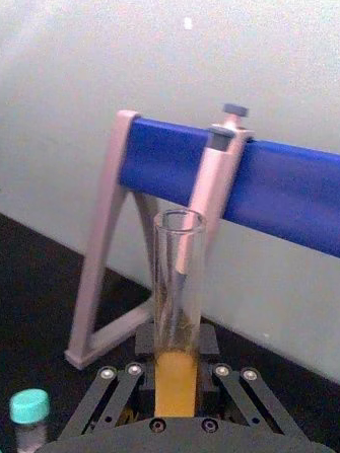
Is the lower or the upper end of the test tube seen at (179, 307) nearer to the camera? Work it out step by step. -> Ends: lower (173, 417); upper (184, 209)
Axis, upper to lower (right, down, forward): [-0.03, 0.91, 0.42]
Result: upper
